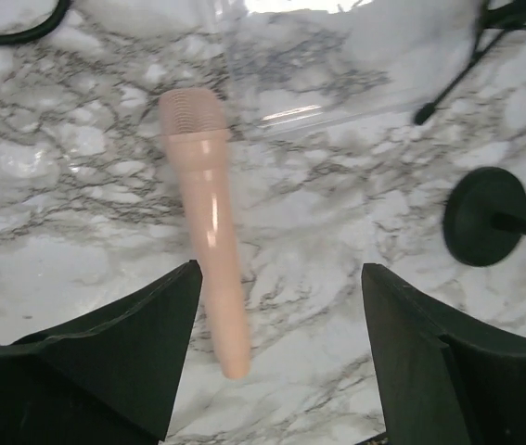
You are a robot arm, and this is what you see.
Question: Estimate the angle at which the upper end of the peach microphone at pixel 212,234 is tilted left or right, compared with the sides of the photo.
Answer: Left by 11 deg

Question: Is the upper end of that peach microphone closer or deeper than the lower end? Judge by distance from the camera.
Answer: Closer

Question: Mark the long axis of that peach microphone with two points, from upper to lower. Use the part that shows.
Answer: 185,88 and 239,377

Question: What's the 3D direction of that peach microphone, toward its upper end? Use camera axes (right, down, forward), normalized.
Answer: x=-0.13, y=-0.94, z=-0.30

